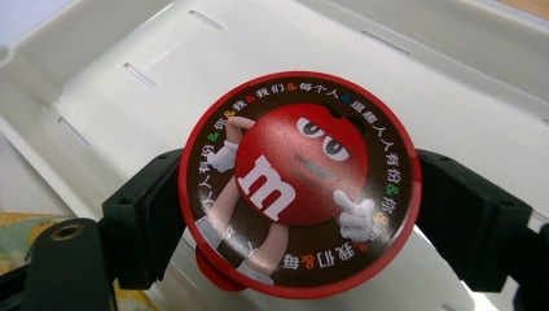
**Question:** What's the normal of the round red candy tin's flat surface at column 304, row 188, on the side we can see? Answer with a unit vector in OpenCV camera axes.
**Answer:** x=-0.07, y=-0.37, z=-0.93

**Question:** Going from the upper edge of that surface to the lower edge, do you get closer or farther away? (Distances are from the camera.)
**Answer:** closer

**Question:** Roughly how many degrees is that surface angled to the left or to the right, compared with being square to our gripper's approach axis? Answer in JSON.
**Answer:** {"direction": "left", "degrees": 6}

